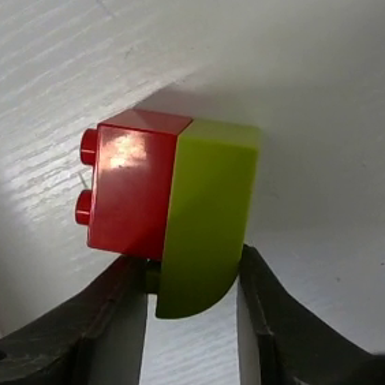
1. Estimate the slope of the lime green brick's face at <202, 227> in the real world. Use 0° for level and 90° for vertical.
4°
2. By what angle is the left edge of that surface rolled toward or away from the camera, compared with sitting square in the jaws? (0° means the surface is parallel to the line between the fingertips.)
3° away from the camera
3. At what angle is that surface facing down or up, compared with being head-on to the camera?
20° down
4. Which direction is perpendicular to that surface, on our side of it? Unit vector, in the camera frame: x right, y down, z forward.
(-0.09, 0.27, -0.96)
